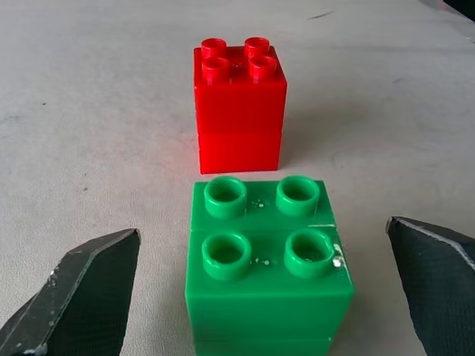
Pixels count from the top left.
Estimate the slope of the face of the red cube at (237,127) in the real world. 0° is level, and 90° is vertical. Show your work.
Normal (right, down, forward): (0.08, 0.66, -0.75)
Up: (0.01, -0.74, -0.67)
Result: 89°
